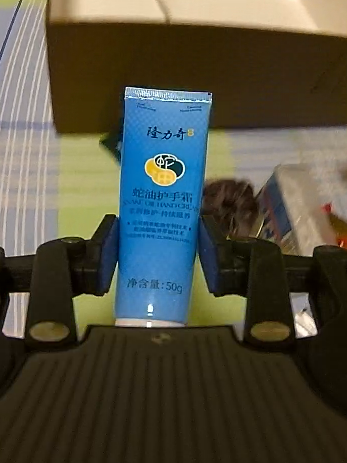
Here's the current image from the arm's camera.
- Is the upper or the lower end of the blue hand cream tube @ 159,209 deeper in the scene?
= Lower
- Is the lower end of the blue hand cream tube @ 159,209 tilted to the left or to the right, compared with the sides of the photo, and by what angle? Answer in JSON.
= {"direction": "left", "degrees": 6}
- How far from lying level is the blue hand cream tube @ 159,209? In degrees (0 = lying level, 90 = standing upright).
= 38°
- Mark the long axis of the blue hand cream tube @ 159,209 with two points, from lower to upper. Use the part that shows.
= 147,328 and 170,89
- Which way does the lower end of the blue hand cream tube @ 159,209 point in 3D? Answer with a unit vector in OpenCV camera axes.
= (-0.10, 0.96, 0.28)
